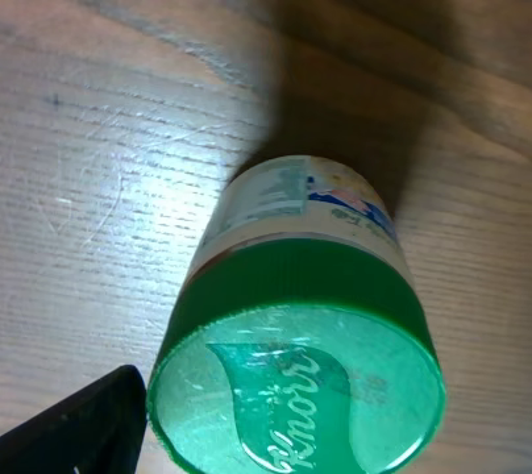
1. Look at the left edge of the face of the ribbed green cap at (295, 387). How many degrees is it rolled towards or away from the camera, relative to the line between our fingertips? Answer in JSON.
{"direction": "towards", "degrees": 6}
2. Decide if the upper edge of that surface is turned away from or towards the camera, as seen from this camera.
towards
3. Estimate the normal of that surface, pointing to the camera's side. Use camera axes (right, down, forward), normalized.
x=-0.08, y=0.34, z=-0.94
